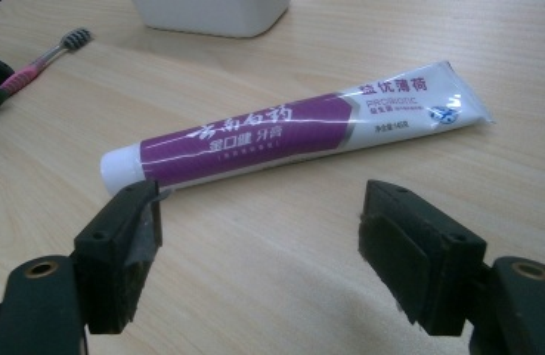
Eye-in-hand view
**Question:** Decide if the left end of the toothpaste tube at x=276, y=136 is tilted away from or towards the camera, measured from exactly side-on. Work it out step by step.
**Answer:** Ends: left x=101, y=174; right x=487, y=89
Axis, right to left (right, down, forward): (-0.97, 0.21, -0.10)
Result: towards the camera

